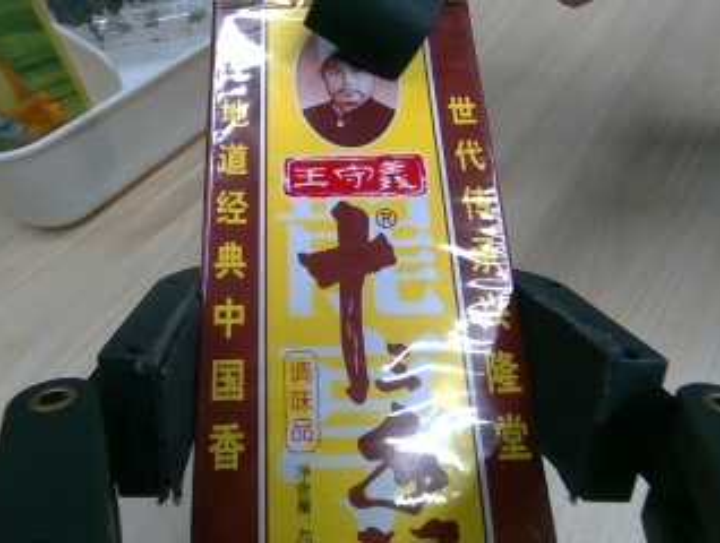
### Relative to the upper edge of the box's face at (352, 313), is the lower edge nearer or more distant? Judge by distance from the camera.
Nearer.

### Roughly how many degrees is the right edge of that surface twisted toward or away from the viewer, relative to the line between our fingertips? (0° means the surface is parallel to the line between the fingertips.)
1° away.

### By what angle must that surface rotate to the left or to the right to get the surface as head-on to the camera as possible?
Turn it 5° left.

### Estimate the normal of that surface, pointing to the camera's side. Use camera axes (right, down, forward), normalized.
(0.10, -0.33, -0.94)

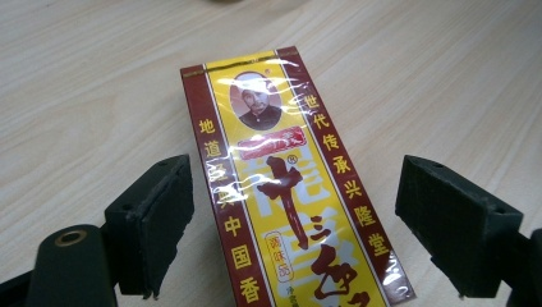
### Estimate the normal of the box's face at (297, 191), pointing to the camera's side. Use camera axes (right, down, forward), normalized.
(0.05, -0.44, -0.90)

